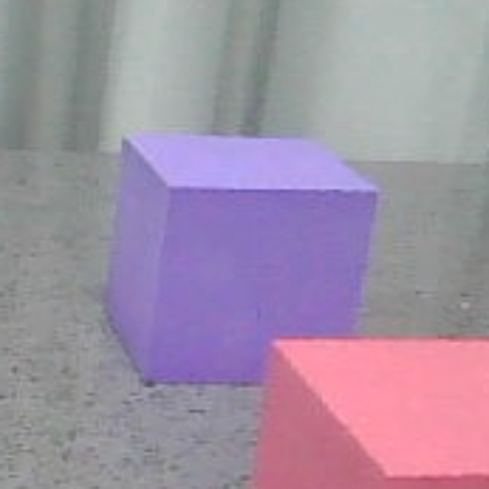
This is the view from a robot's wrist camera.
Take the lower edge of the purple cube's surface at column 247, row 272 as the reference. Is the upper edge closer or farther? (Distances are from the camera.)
Closer.

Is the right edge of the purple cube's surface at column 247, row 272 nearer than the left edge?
No.

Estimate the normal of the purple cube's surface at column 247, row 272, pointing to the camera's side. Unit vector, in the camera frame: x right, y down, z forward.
[0.26, 0.34, -0.90]

